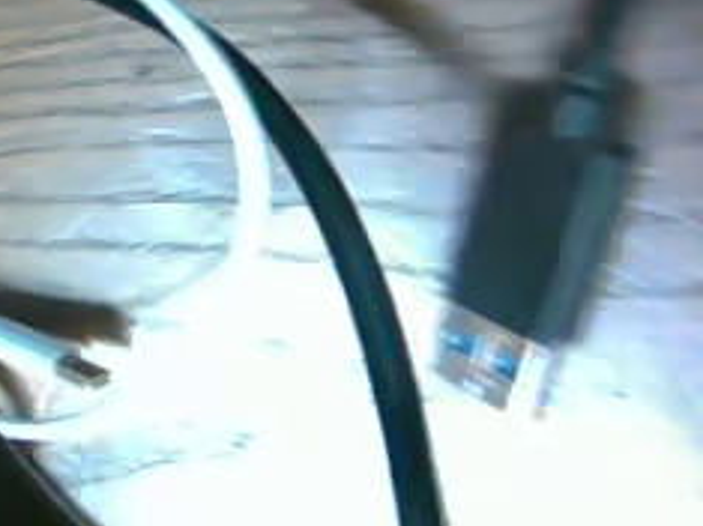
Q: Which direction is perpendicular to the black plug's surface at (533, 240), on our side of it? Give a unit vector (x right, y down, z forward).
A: (-0.13, 0.36, -0.92)
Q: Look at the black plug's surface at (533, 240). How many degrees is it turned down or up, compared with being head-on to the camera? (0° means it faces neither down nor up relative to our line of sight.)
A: 20 degrees down
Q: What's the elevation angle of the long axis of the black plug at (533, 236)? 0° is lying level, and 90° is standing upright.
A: 0 degrees
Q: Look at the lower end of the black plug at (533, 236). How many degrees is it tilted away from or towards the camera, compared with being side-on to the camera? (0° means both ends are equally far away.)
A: 20 degrees away from the camera
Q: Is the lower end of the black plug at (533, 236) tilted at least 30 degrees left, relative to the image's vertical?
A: Nope
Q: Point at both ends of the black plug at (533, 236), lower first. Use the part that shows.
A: (485, 402) and (583, 68)
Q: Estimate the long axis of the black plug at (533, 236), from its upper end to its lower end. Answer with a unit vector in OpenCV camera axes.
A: (-0.22, 0.90, 0.38)
